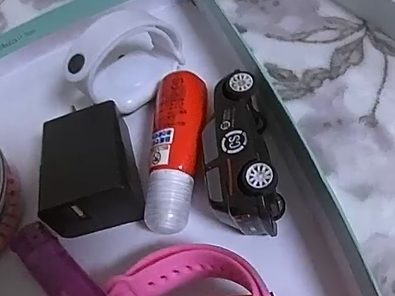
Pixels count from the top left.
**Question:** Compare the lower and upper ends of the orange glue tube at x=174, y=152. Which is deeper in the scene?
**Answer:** upper

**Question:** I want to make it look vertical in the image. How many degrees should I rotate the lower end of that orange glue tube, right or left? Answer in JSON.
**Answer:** {"turn": "right", "degrees": 8}

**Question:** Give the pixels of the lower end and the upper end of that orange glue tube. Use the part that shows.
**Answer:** x=163, y=234 and x=185, y=70

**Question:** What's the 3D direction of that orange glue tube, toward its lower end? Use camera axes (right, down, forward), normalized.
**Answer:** x=-0.10, y=0.91, z=-0.40

